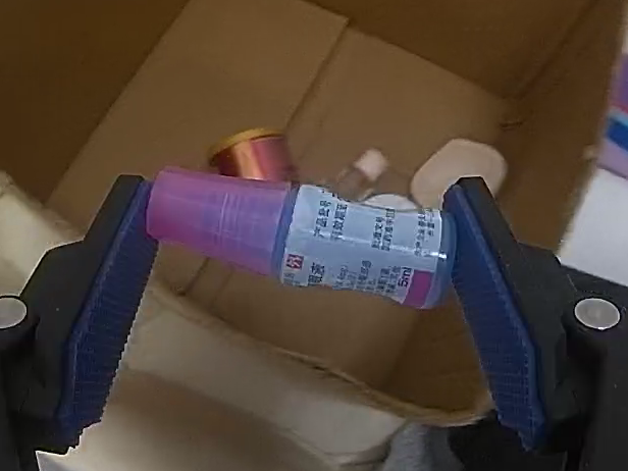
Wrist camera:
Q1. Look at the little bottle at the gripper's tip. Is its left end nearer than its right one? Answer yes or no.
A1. No.

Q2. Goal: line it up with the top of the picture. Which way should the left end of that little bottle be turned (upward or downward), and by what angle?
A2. Turn it downward by 14°.

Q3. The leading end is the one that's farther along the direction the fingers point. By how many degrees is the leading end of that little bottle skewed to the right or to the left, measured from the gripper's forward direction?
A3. To the left by 70°.

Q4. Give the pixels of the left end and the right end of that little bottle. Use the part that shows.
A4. (150, 192) and (451, 267)

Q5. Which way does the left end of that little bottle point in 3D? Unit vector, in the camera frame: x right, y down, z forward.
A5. x=-0.95, y=-0.24, z=0.21

